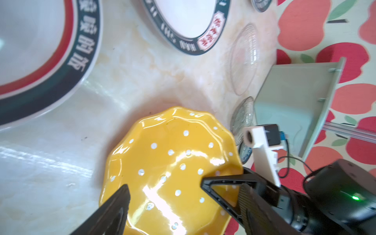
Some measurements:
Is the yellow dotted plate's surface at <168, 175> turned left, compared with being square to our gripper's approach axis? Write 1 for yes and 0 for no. 0
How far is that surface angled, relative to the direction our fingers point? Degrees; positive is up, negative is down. 23
